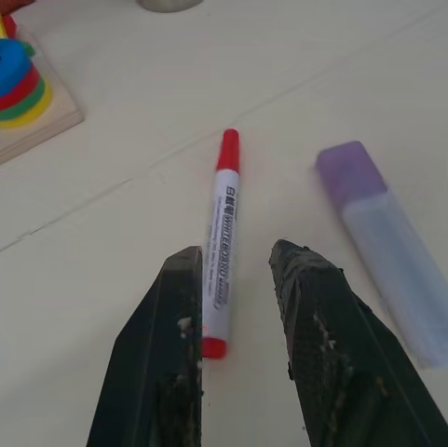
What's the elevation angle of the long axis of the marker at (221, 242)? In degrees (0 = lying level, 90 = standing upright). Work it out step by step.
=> Ends: upper (231, 129); lower (211, 358)
Axis, lower to upper (right, down, forward): x=0.07, y=-0.86, z=0.50
Up: x=-0.10, y=-0.50, z=-0.86
Result: 0 deg.
